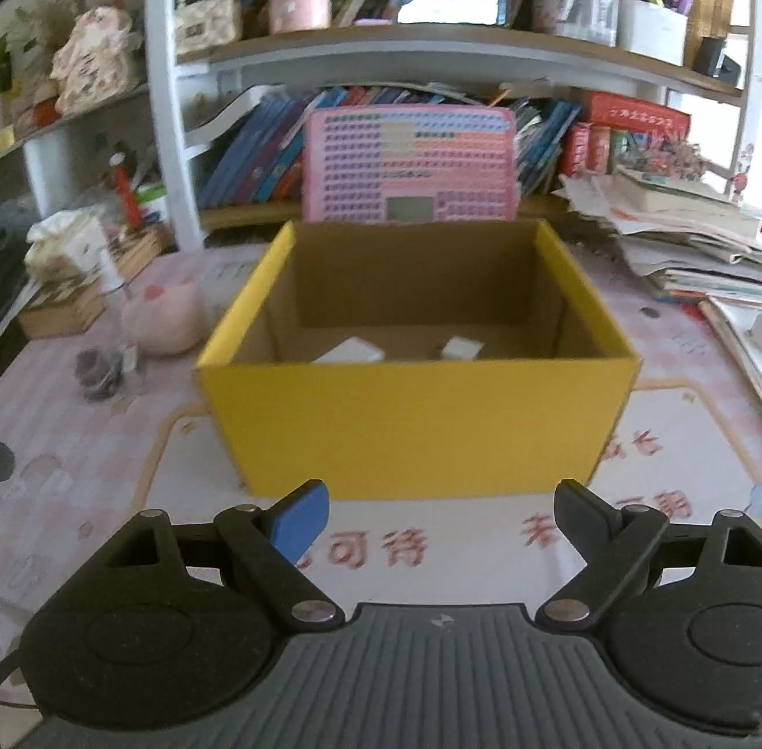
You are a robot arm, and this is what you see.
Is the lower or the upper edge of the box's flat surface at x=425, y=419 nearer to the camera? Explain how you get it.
Normal (right, down, forward): x=-0.05, y=0.63, z=-0.77
Result: the upper edge

